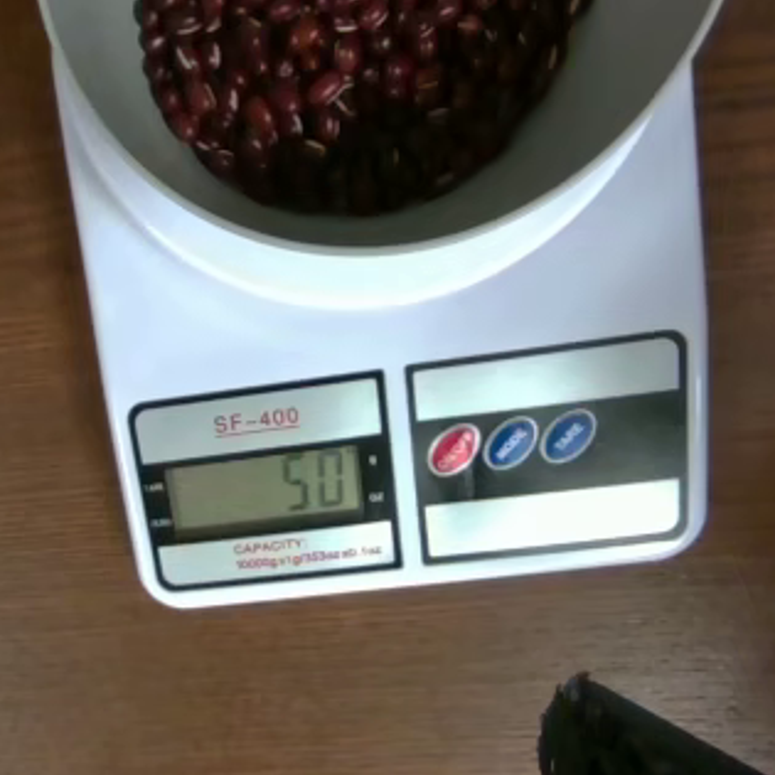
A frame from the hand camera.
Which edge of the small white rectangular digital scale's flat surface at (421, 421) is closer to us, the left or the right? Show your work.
Normal (right, down, forward): x=0.13, y=0.19, z=-0.97
Result: left
